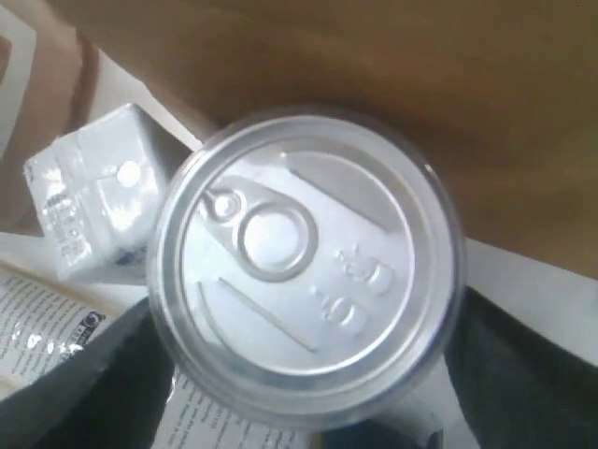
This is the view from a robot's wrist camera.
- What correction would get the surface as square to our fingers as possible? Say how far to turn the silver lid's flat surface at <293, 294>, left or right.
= turn it right by 6°
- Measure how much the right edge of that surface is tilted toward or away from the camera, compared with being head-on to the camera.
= toward by 4°
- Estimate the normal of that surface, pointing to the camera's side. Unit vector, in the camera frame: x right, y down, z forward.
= (-0.06, -0.11, -0.99)
